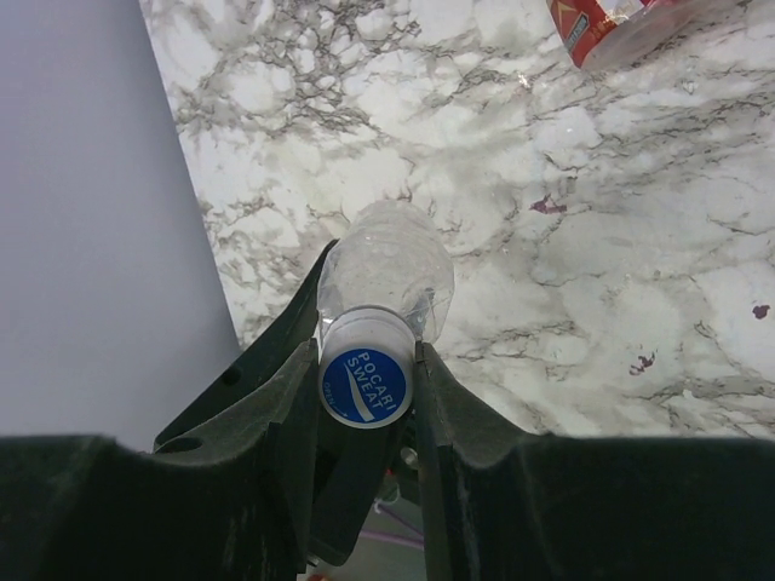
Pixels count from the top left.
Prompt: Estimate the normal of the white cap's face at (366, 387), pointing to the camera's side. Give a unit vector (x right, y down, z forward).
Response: [-0.13, 0.35, -0.93]

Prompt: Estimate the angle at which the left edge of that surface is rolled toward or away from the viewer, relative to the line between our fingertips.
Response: 7 degrees away from the viewer

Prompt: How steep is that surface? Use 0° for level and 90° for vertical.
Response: 33 degrees

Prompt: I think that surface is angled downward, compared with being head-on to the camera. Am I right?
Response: yep

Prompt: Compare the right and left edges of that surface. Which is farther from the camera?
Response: the left edge

